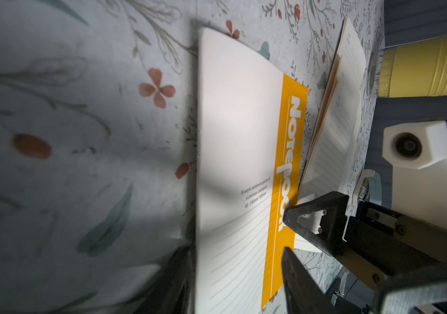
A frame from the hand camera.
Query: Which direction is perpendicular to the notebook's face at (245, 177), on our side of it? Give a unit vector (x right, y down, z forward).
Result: x=0.70, y=0.14, z=-0.70
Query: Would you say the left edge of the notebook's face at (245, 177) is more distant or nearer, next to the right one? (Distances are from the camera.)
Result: nearer
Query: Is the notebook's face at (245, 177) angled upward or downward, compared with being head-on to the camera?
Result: down
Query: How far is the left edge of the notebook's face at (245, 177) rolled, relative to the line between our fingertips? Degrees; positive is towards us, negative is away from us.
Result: 49
